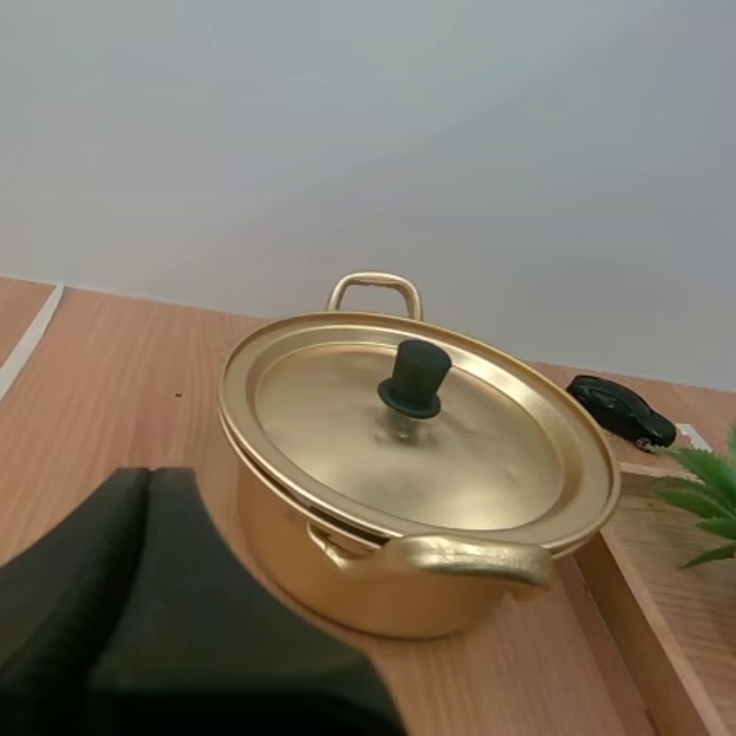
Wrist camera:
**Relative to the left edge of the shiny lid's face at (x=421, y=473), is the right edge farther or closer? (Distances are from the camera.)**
Farther

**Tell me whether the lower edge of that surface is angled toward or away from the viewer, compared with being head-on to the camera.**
Toward

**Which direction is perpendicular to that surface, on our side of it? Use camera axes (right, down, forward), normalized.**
x=0.21, y=-0.86, z=-0.46

